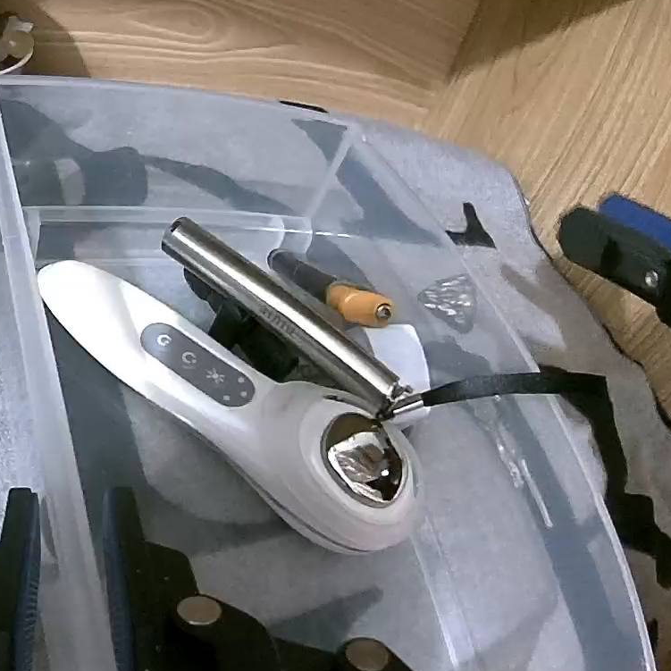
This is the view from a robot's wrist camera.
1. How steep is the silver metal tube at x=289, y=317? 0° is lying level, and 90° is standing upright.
5°
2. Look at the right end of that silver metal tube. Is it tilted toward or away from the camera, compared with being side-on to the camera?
Toward the camera
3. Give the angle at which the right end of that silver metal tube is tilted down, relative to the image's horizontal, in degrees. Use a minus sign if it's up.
38
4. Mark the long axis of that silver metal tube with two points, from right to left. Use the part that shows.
x=405, y=412 and x=167, y=229
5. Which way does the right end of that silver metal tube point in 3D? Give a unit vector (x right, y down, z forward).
(0.79, 0.60, -0.10)
